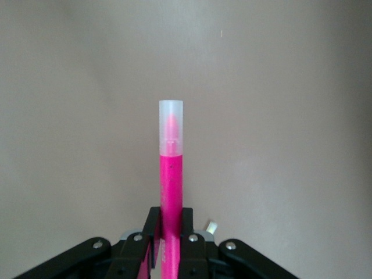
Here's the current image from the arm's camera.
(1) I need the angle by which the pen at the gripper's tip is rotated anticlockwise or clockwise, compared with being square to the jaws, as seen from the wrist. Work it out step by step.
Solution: Ends: upper 171,100; lower 171,278
Axis, lower to upper (right, down, forward): [0.00, -1.00, -0.09]
Fingers: [0.00, -0.11, 0.99]
Result: 1° clockwise
